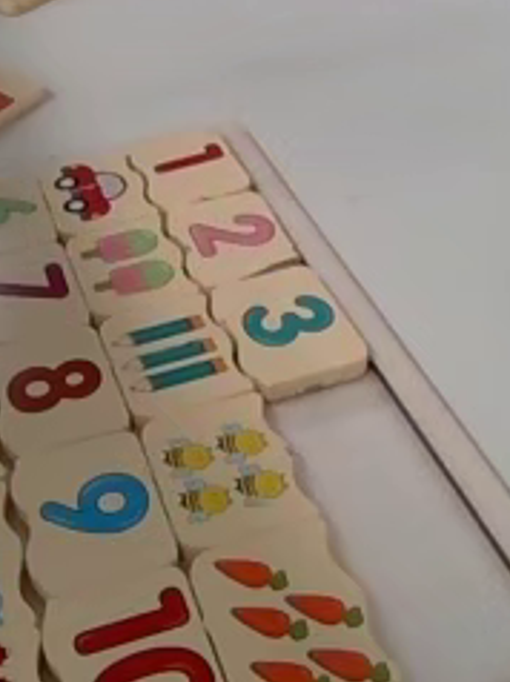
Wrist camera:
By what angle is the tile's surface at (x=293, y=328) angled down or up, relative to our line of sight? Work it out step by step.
Normal (right, down, forward): (-0.05, -0.73, -0.69)
Result: Up by 47°.

